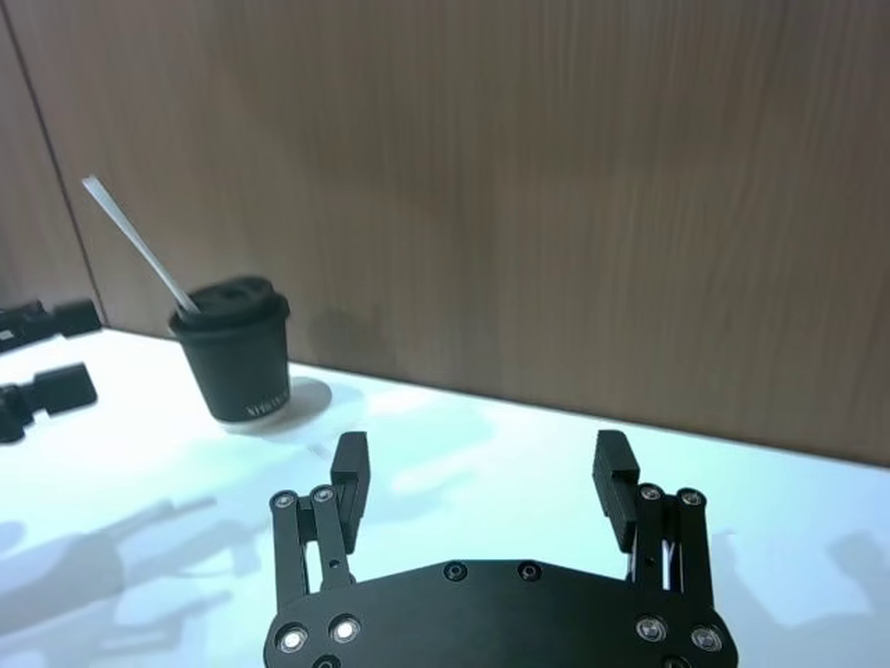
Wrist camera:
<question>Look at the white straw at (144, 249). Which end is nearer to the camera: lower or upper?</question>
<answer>The upper end.</answer>
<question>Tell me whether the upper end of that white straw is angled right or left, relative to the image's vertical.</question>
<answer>Left.</answer>
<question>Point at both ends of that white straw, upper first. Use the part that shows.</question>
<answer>(87, 177) and (195, 314)</answer>
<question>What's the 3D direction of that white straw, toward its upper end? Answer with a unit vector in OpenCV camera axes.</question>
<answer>[-0.21, -0.65, -0.73]</answer>
